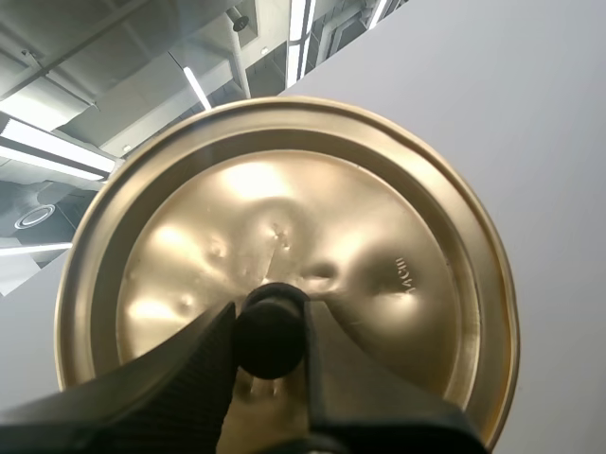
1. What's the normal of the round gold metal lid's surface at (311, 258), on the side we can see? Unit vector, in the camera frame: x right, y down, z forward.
[-0.11, -0.08, -0.99]
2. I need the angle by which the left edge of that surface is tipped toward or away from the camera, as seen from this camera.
5 degrees away from the camera
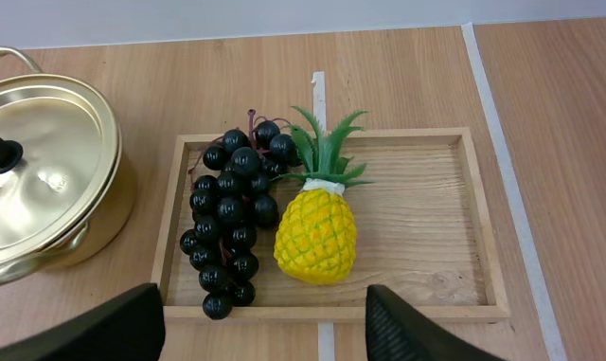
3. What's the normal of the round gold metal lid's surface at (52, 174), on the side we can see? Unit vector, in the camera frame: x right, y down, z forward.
[0.05, -0.45, -0.89]
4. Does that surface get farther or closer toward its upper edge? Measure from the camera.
farther
